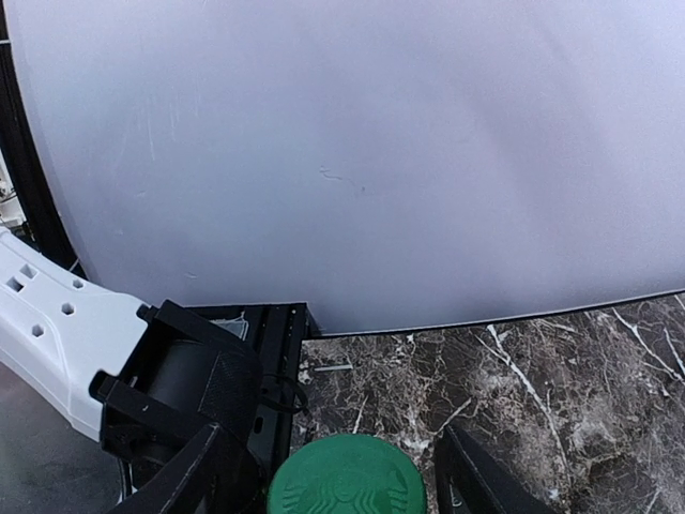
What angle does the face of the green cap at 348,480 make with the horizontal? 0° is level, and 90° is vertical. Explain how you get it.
Normal (right, down, forward): (-0.04, -0.78, -0.62)
Up: (-0.08, -0.84, -0.53)
Result: 7°
